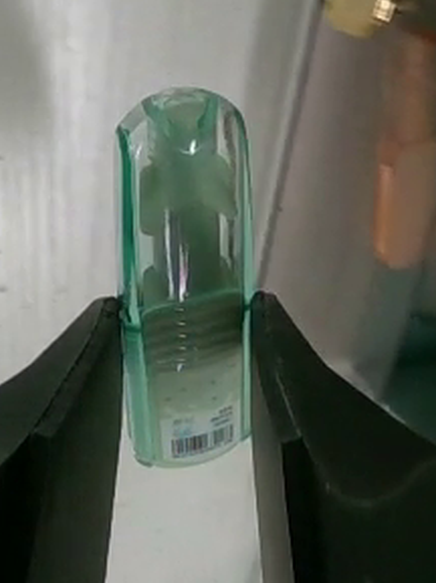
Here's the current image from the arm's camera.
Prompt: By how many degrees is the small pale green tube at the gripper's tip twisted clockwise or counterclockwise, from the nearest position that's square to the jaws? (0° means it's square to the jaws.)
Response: 0 deg

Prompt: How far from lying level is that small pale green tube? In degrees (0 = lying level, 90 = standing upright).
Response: 13 deg

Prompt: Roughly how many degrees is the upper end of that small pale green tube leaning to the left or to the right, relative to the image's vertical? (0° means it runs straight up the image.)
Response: to the left by 1 deg

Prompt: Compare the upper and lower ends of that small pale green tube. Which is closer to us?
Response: the upper end

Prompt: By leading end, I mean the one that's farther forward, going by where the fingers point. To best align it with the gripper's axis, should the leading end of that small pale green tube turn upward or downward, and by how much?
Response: turn it downward by 54 deg

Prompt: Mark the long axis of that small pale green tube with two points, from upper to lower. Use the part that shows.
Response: (183,89) and (189,465)

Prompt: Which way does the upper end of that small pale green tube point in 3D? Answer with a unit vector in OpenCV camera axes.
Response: x=-0.01, y=-0.94, z=-0.34

